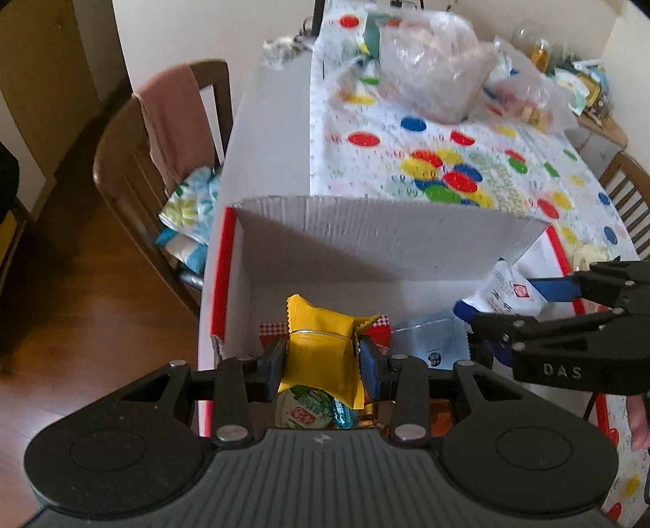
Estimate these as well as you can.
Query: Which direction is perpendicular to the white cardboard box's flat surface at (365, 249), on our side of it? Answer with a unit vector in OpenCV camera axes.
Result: x=0.06, y=0.81, z=-0.58
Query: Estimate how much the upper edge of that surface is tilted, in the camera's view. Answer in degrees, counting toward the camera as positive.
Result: 53
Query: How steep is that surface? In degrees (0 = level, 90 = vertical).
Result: 86°
